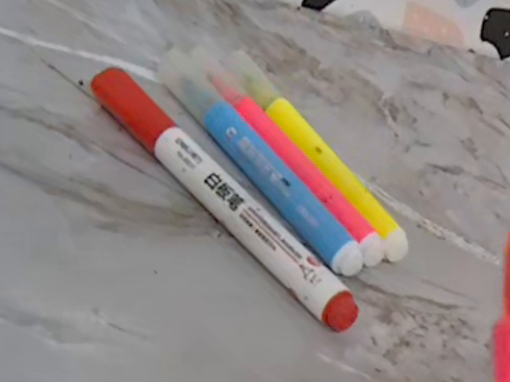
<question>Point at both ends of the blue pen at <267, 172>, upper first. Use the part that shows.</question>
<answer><166, 58> and <356, 273></answer>
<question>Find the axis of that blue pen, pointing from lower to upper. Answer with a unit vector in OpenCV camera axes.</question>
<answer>(-0.51, -0.55, 0.67)</answer>
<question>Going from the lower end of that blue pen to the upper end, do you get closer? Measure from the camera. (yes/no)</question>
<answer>No</answer>
